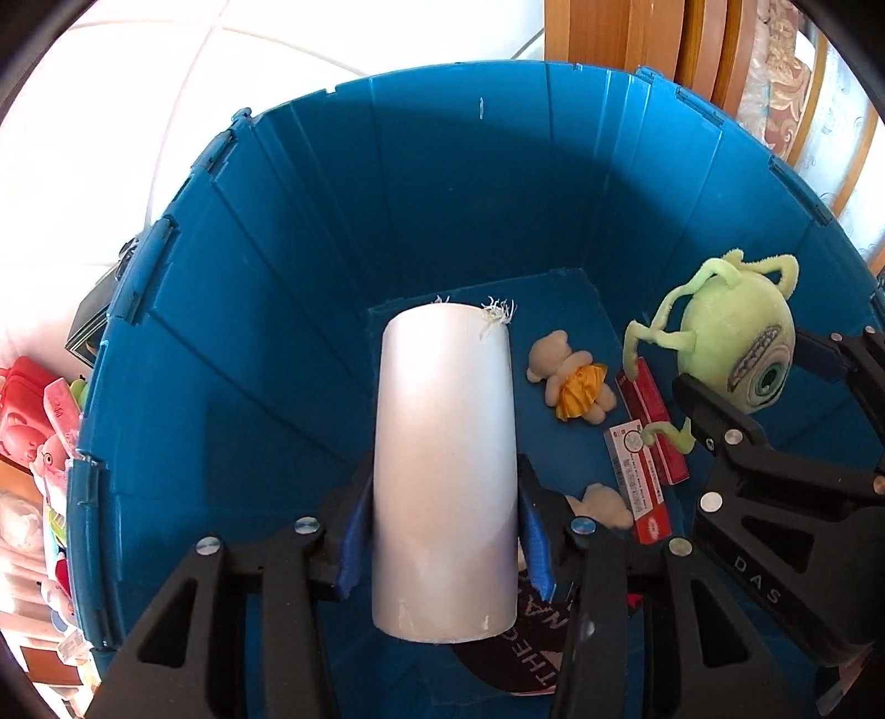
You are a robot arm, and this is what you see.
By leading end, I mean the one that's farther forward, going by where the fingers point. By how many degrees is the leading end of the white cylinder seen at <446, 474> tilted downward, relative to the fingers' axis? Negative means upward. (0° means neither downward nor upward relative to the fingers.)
-54
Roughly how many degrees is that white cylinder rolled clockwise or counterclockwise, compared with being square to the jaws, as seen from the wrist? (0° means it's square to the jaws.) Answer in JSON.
{"direction": "CW", "degrees": 1}
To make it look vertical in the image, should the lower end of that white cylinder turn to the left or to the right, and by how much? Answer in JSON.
{"turn": "right", "degrees": 1}
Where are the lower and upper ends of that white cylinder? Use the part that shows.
<443, 643> and <448, 302>
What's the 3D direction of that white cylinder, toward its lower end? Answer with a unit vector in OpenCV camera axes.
[-0.02, 0.92, -0.40]
